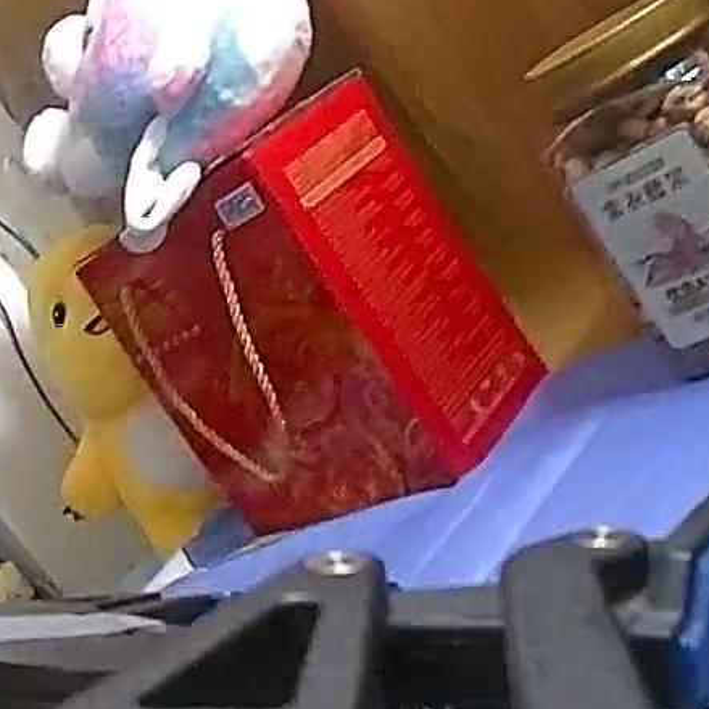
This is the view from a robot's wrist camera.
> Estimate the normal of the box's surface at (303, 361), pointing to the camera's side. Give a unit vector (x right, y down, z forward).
(-0.55, 0.53, -0.64)
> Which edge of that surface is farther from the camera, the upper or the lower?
lower
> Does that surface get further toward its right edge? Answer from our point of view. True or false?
false
